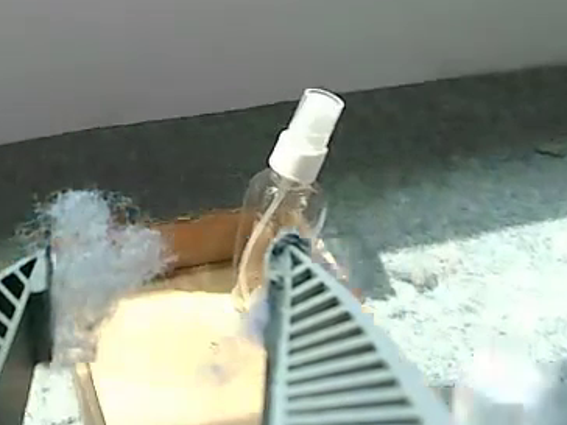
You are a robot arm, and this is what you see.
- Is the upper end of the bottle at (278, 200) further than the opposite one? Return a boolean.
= false
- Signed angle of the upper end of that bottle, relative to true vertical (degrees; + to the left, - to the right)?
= -6
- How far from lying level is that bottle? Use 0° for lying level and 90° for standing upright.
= 81 degrees
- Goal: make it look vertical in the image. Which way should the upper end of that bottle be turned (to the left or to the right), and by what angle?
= turn it to the left by 25 degrees
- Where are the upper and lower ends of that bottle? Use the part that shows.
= (329, 92) and (229, 306)
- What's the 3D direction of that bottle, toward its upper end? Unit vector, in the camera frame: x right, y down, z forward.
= x=0.33, y=-0.71, z=-0.62
